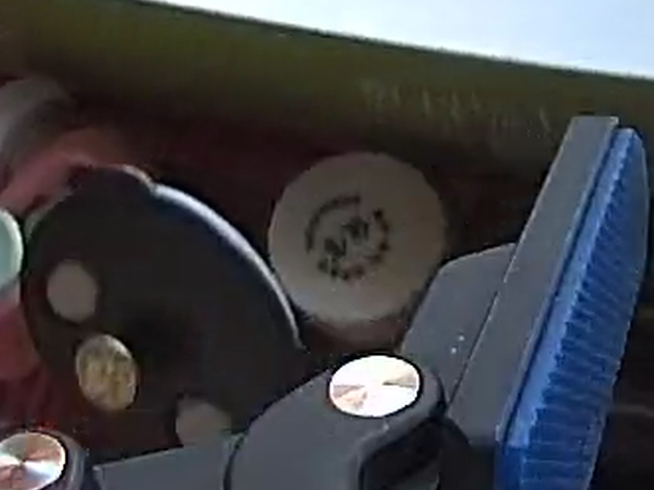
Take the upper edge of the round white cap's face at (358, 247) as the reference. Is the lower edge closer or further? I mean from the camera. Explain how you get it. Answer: Normal (right, down, forward): x=-0.32, y=-0.41, z=-0.85
Result: Closer.
